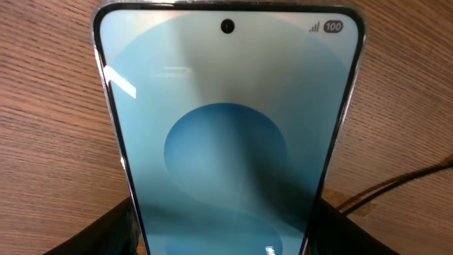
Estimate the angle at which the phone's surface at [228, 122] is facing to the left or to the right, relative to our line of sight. 1 degree left
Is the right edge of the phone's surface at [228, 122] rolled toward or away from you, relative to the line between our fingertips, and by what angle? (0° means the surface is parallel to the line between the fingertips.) 1 degree toward
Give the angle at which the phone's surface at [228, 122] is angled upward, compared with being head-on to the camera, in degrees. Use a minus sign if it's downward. -25
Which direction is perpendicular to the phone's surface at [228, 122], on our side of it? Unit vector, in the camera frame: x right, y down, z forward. (-0.02, 0.44, -0.90)
